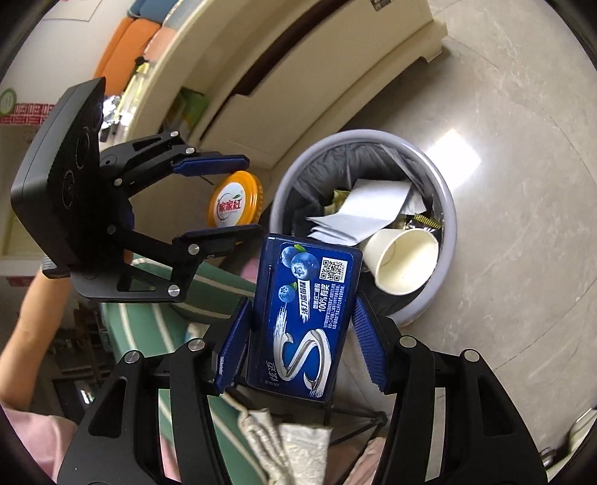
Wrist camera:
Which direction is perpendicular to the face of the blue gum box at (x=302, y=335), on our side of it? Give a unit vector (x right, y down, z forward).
x=-0.14, y=-0.02, z=-0.99

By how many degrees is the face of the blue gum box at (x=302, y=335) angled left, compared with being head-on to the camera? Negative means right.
7

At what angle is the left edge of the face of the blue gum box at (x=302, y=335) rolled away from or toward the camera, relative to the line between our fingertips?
Away by 7 degrees

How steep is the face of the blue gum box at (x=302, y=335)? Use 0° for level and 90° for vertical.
29 degrees

